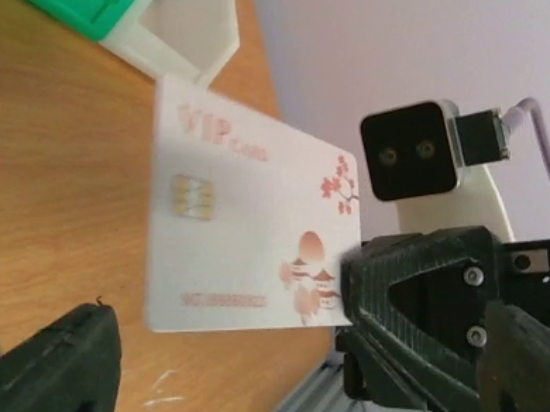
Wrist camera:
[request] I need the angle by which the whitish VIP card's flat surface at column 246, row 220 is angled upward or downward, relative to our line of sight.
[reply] 6 degrees up
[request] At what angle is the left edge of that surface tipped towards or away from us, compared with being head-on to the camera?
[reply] 51 degrees towards
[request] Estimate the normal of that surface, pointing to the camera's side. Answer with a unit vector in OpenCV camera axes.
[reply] (0.81, -0.09, -0.58)
